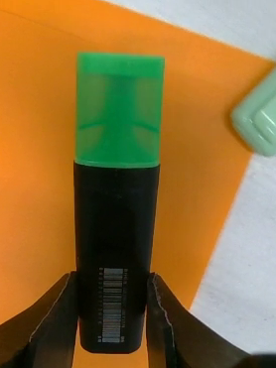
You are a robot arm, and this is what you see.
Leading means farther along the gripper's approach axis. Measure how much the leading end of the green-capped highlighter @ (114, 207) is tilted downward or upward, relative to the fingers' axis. Upward by 64°
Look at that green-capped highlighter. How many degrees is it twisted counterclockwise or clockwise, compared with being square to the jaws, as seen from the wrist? Clockwise by 4°
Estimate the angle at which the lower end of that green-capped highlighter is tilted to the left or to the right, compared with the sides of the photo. To the left by 3°
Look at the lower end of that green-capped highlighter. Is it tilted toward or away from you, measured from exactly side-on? Away from me
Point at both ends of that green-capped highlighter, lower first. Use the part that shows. (107, 352) and (122, 54)
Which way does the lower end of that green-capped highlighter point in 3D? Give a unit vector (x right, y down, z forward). [-0.07, 0.96, 0.28]
